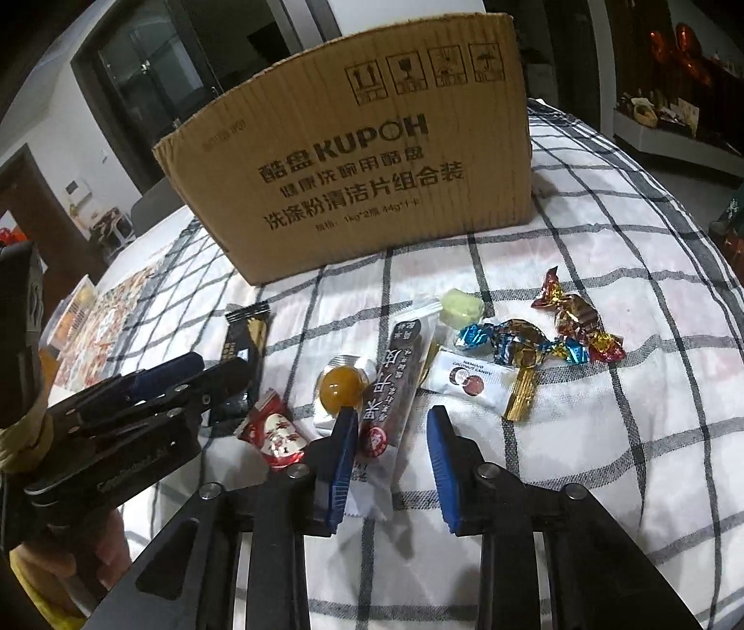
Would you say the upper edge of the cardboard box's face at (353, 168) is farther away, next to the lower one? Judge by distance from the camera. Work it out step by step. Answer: Normal (right, down, forward): [0.00, 0.79, -0.61]
Result: no
